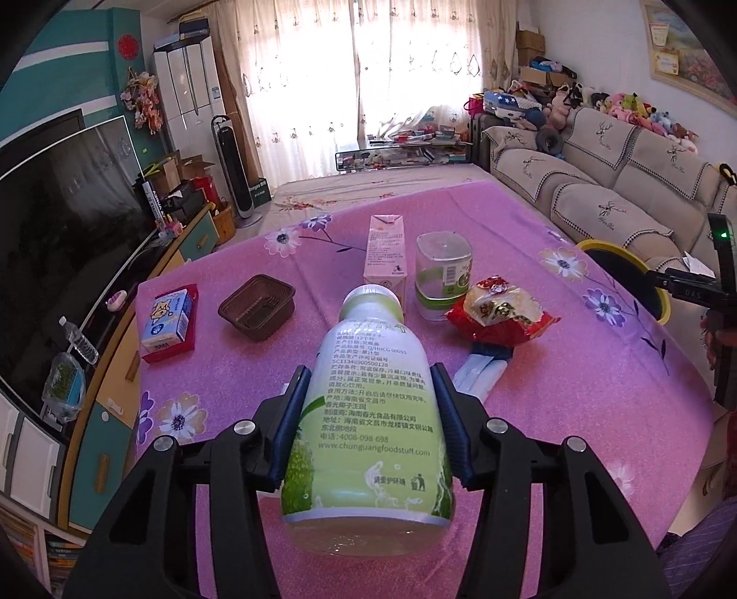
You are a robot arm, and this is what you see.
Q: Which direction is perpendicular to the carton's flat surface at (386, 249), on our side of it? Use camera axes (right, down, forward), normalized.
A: [-0.05, -0.74, -0.67]
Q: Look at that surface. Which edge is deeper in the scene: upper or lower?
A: upper
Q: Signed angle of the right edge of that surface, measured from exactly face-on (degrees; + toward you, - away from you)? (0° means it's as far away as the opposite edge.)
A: 2
